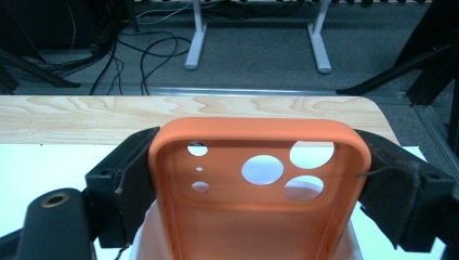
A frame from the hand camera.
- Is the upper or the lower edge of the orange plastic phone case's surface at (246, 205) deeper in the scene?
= the lower edge
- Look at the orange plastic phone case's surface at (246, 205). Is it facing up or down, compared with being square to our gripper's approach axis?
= down
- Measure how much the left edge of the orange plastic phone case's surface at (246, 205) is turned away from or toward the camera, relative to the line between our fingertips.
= away from the camera by 3 degrees
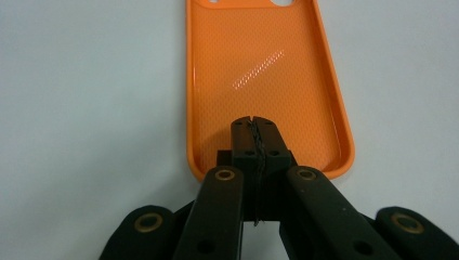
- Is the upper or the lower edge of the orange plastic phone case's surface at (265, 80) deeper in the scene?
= the upper edge
